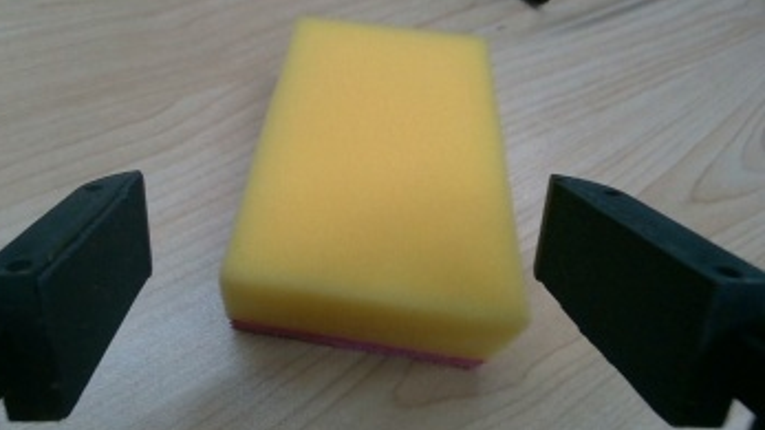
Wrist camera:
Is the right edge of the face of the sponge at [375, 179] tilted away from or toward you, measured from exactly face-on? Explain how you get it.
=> Normal (right, down, forward): (0.17, -0.57, -0.80)
Result: Away
